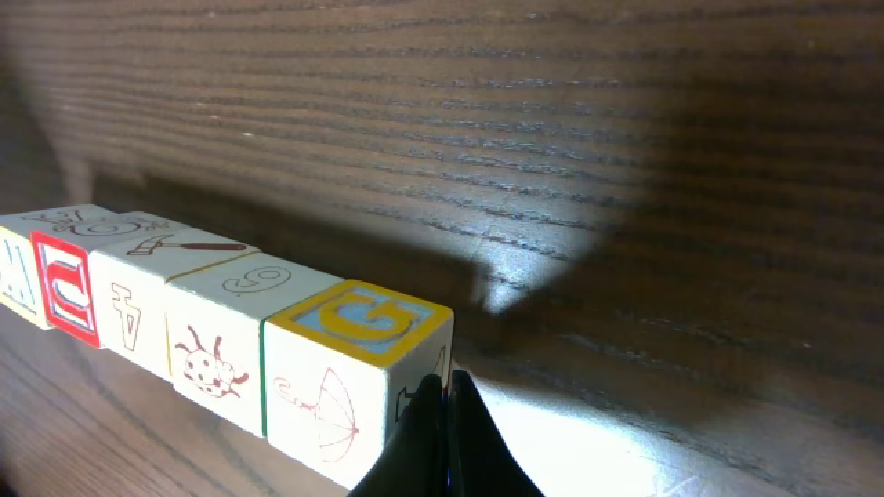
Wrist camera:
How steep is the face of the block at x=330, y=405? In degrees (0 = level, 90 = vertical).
2 deg
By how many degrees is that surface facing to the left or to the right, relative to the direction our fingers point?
26 deg left
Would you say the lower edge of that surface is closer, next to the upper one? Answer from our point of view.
no
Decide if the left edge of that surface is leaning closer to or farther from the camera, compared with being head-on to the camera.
farther
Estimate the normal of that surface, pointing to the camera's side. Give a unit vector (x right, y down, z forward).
(-0.43, 0.20, -0.88)
